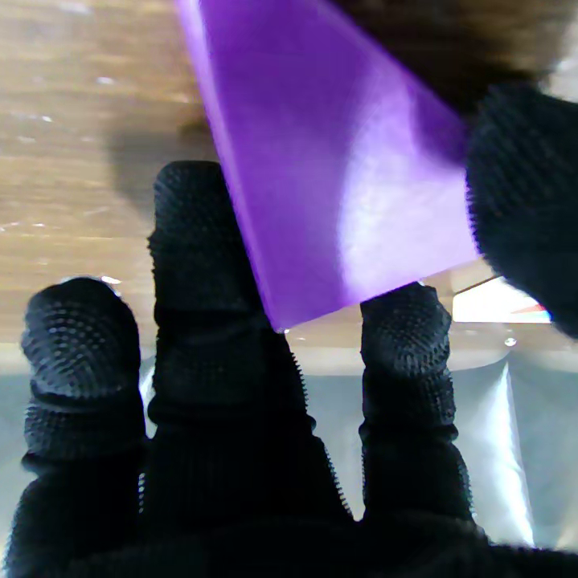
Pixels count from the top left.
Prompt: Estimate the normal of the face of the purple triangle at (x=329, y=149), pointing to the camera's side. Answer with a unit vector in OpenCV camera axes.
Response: x=0.28, y=0.76, z=-0.59

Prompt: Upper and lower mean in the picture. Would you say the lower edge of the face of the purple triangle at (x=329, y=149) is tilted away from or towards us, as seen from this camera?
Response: away

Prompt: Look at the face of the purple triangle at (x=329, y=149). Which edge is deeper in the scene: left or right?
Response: right

